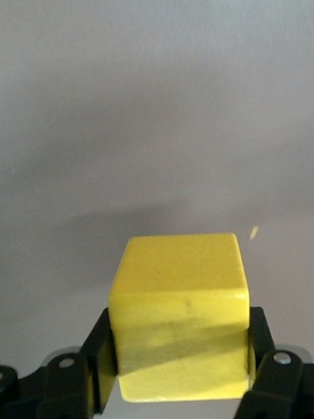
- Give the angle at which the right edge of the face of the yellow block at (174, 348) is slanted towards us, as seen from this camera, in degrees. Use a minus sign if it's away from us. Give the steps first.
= Normal (right, down, forward): (-0.11, 0.34, -0.93)
Result: 4
